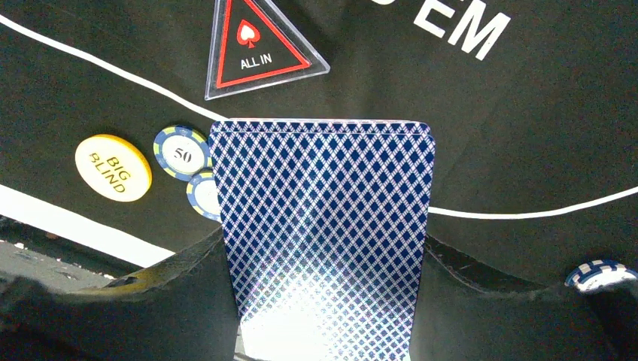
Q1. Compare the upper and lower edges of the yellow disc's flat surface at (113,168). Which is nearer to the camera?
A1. Upper

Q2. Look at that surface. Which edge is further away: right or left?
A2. Left

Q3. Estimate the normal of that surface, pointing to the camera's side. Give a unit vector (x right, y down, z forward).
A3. (-0.09, 0.51, -0.86)

